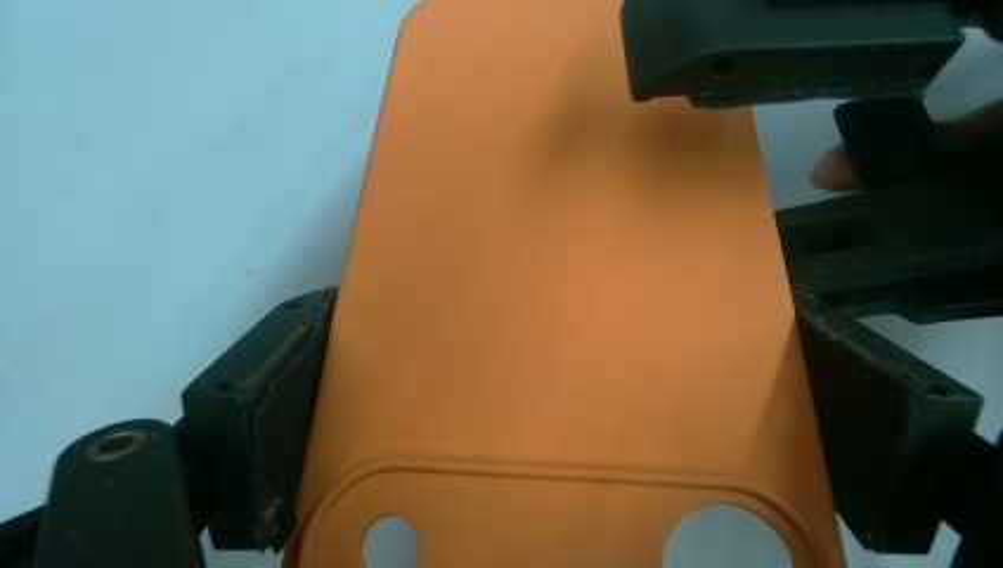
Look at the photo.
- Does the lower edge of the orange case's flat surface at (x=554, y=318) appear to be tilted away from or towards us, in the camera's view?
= towards us
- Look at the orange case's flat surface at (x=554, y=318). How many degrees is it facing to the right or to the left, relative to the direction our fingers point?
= to the left by 1°
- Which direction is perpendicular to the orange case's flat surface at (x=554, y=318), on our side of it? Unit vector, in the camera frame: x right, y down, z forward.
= x=-0.01, y=-0.37, z=-0.93
